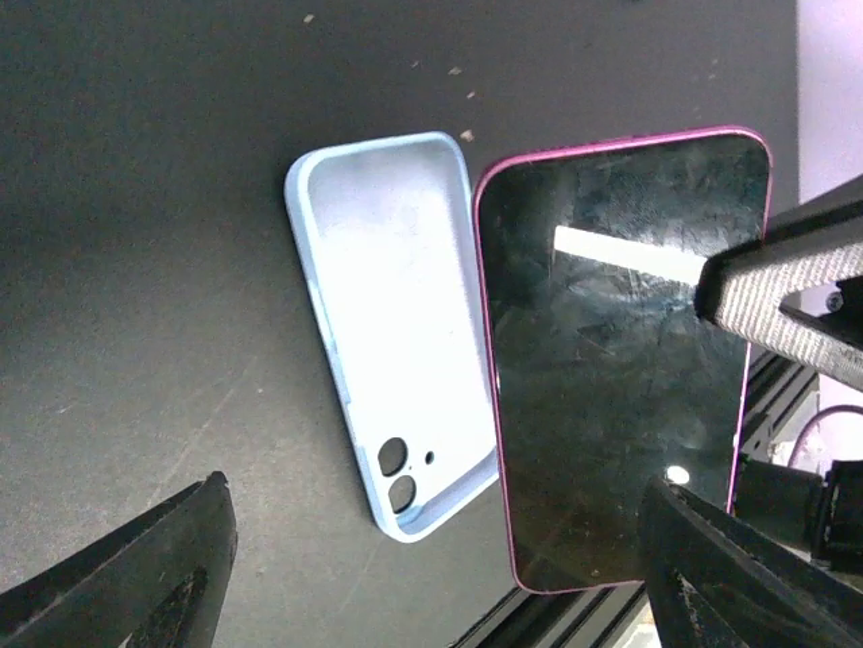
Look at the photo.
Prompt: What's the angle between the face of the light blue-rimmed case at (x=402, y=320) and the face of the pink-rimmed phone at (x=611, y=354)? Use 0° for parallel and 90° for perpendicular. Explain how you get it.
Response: Normal (right, down, forward): [0.66, 0.06, -0.75]
Other normal: [0.03, 0.39, -0.92]
Result: 43°

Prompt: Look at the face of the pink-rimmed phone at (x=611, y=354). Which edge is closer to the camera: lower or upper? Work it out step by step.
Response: Normal (right, down, forward): [0.03, 0.39, -0.92]
Result: the upper edge

